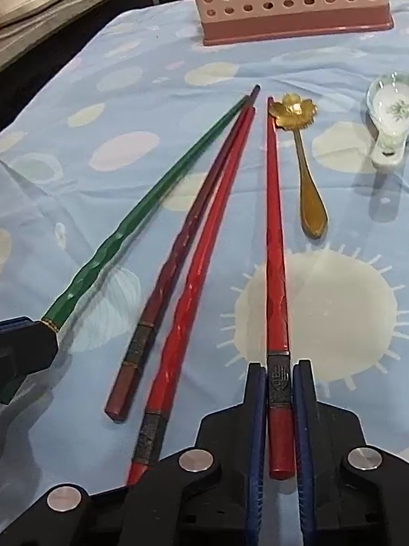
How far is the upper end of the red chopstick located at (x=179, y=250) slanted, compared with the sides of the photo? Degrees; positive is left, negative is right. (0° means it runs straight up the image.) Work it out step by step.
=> Ends: upper (x=258, y=86); lower (x=112, y=420)
Result: -24
